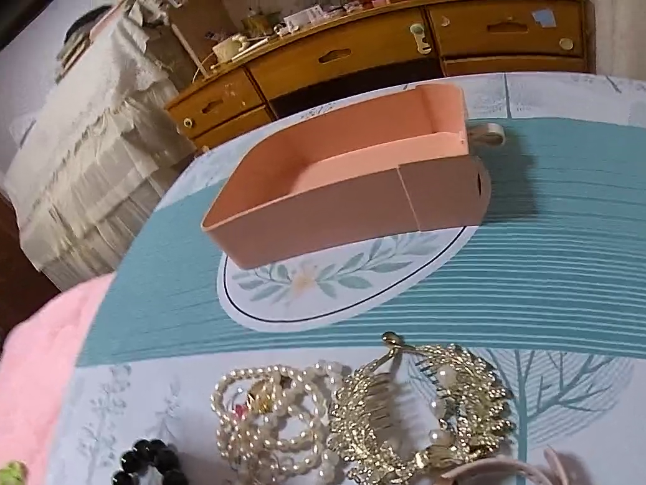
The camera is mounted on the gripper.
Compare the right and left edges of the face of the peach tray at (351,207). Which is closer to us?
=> The right edge.
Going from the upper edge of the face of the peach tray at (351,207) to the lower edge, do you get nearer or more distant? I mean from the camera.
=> More distant.
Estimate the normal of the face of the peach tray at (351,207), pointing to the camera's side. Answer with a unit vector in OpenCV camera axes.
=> [-0.18, 0.71, -0.68]
